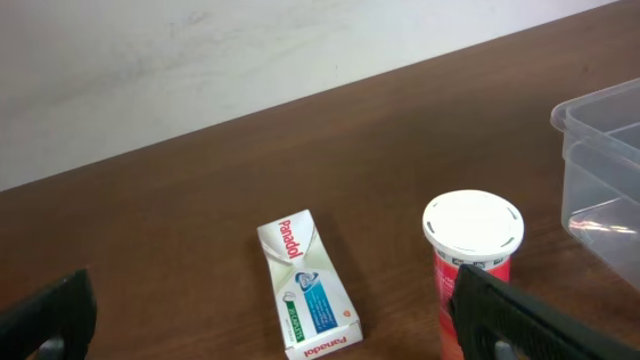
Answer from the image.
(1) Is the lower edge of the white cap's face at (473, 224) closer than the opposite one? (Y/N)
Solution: Y
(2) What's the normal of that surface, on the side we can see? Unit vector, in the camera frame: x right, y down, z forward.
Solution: [-0.23, -0.68, -0.69]
